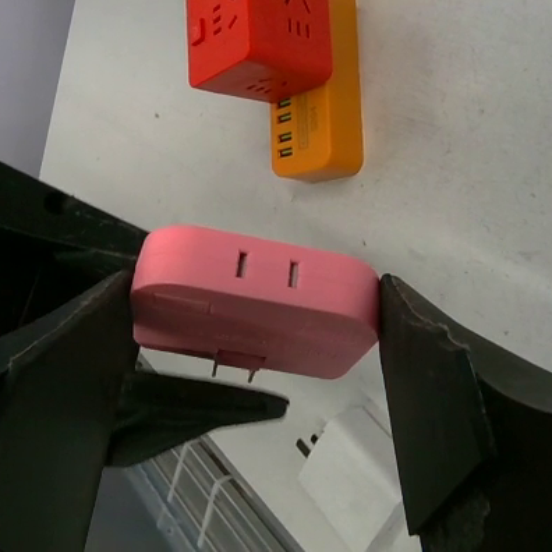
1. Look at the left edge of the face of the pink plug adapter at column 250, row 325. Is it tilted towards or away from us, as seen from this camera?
away
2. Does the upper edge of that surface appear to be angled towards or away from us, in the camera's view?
towards
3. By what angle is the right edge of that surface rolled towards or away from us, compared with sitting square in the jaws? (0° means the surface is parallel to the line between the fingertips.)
4 degrees towards
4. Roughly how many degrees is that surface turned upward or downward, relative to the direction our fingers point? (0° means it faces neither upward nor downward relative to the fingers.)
2 degrees down
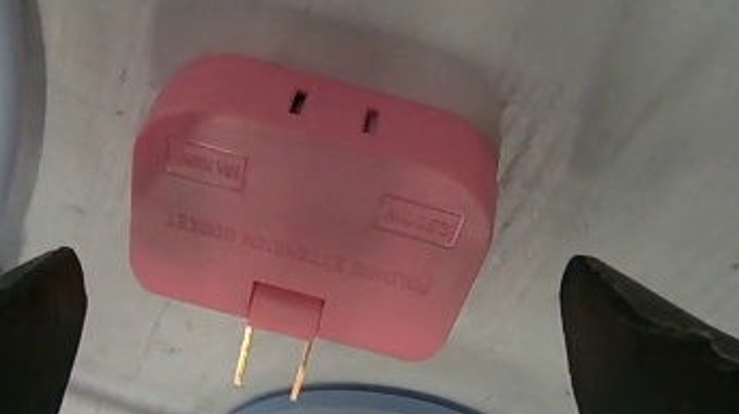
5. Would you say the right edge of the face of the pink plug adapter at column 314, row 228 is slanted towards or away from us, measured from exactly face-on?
towards
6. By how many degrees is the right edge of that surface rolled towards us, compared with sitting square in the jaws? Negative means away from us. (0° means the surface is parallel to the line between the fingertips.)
9
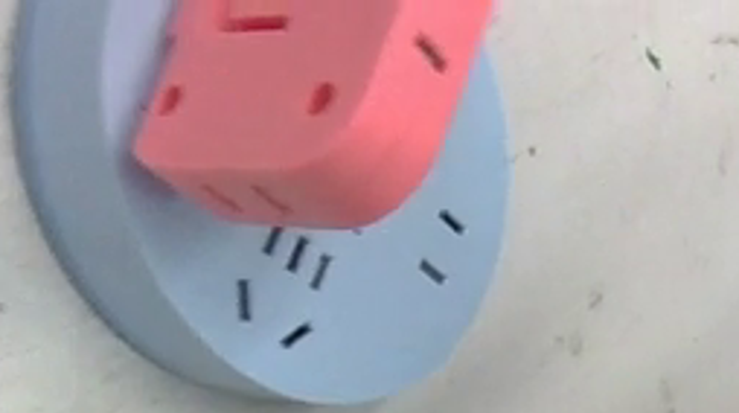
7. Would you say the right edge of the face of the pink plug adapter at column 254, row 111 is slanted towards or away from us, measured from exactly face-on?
towards
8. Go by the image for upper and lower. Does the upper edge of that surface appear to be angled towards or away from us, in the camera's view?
away
